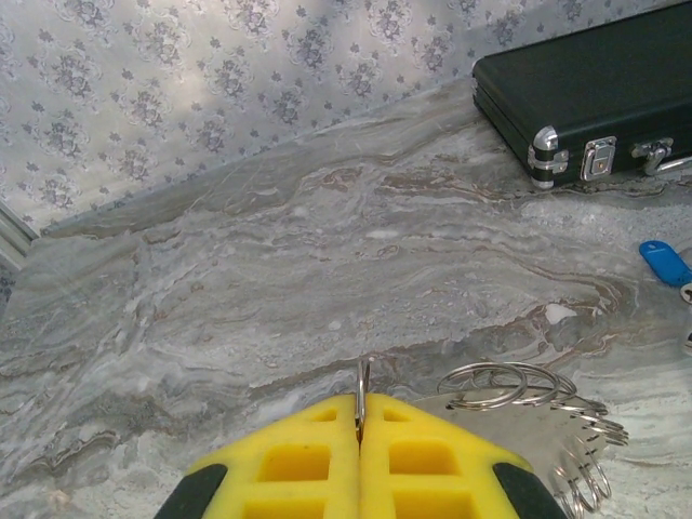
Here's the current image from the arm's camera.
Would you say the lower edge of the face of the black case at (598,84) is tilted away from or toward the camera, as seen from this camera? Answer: toward the camera
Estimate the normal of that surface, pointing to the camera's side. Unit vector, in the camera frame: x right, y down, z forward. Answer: [-0.24, -0.68, -0.70]
